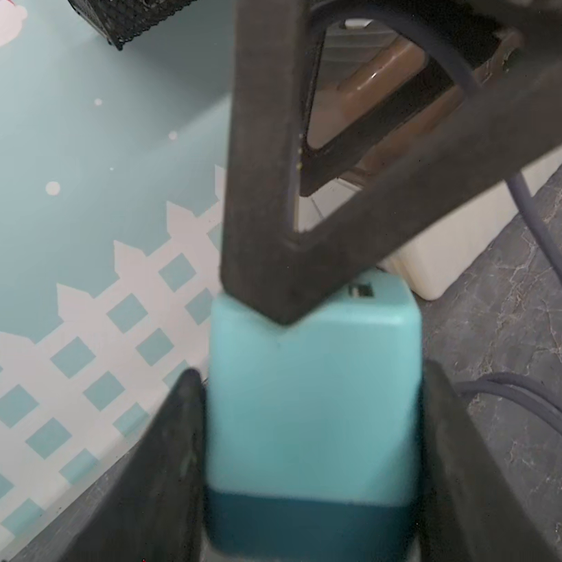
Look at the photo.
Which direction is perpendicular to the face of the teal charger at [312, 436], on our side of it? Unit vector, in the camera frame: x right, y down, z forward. x=-0.10, y=0.26, z=-0.96
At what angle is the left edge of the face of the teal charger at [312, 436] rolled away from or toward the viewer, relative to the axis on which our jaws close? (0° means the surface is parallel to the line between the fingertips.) 3° away
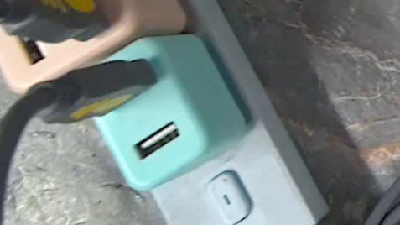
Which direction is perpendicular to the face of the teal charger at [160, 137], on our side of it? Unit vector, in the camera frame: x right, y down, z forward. x=-0.27, y=0.19, z=-0.94
